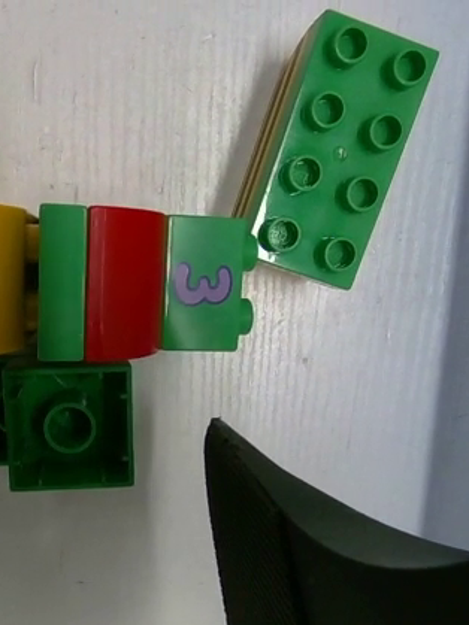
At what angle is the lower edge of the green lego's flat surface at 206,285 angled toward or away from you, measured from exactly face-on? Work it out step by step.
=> Normal (right, down, forward): (0.37, 0.10, -0.92)
Result: 4 deg away from me
